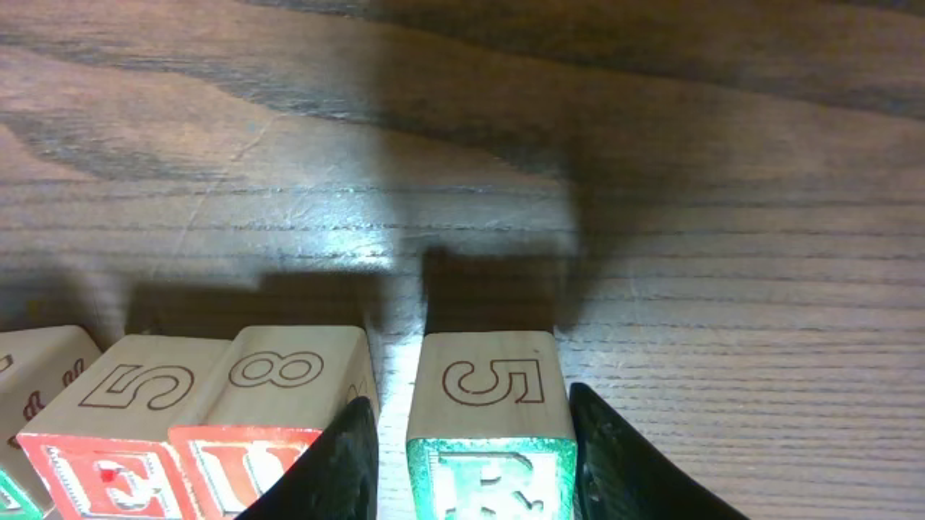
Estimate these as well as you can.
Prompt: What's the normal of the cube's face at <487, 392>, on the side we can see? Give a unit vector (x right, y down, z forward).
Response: x=-0.03, y=-0.86, z=-0.51

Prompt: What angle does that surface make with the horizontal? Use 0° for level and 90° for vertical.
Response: 88°

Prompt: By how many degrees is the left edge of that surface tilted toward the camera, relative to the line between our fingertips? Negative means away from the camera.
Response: -2

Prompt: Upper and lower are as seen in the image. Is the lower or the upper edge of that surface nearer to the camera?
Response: lower

